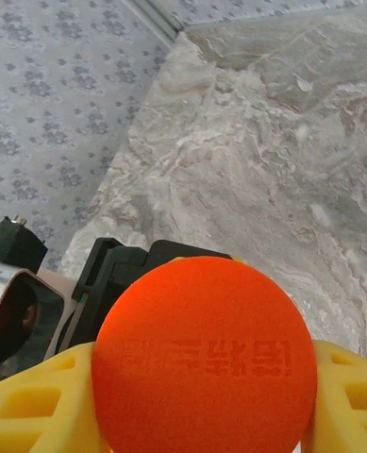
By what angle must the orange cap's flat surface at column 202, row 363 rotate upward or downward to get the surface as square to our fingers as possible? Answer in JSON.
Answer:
{"turn": "down", "degrees": 44}
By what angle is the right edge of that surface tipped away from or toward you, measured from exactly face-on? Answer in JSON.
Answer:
{"direction": "toward", "degrees": 2}
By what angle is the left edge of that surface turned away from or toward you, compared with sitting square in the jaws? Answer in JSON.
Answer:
{"direction": "away", "degrees": 2}
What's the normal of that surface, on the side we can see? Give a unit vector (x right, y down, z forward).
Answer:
[-0.08, -0.33, -0.94]
